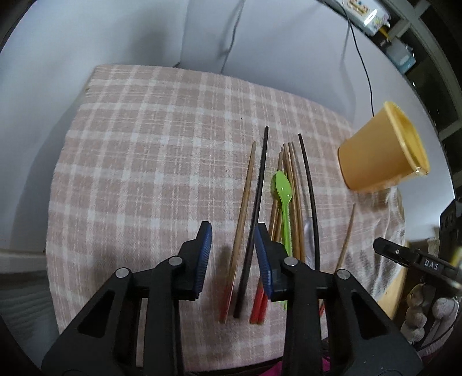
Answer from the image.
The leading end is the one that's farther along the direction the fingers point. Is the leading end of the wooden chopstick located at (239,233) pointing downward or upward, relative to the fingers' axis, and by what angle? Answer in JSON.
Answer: {"direction": "up", "degrees": 51}
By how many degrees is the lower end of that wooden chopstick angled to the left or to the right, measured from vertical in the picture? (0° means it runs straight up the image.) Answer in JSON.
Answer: {"direction": "left", "degrees": 10}
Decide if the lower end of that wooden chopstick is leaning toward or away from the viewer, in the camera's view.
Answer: toward
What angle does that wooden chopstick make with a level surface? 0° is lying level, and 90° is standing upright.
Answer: 1°
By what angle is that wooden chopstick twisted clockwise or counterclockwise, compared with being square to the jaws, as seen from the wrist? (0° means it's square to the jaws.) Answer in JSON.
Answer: {"direction": "CW", "degrees": 13}
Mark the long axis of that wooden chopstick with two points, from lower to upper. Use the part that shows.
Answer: (221,323) and (254,141)
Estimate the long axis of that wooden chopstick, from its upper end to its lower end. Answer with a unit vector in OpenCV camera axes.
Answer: [-0.18, 0.91, -0.37]
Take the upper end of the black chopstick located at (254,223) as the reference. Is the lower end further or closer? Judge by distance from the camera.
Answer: closer
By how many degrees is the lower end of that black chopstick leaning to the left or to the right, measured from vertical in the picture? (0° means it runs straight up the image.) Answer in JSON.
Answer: {"direction": "left", "degrees": 9}
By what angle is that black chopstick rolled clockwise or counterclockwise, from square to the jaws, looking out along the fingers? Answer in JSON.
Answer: {"direction": "CW", "degrees": 13}
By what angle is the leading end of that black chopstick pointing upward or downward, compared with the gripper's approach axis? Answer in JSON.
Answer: {"direction": "up", "degrees": 53}
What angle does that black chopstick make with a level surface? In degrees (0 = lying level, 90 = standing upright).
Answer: 1°
